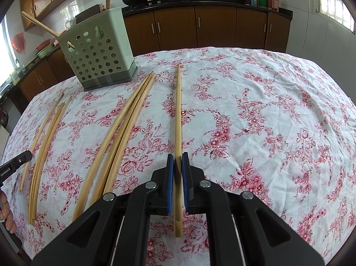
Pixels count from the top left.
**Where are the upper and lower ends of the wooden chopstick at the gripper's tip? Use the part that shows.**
(178, 63) and (177, 237)

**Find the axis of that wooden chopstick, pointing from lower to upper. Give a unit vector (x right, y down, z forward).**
[0.01, -0.81, 0.58]

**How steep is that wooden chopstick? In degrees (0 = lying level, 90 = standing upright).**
1 degree

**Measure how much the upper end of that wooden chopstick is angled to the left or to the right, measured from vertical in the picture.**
0 degrees

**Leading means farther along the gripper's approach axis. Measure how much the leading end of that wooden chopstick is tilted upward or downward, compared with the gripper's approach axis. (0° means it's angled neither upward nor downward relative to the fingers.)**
upward by 36 degrees

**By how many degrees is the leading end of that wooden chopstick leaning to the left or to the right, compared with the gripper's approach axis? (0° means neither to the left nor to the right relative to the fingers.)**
to the right by 1 degree

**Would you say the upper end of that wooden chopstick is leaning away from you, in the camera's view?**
yes

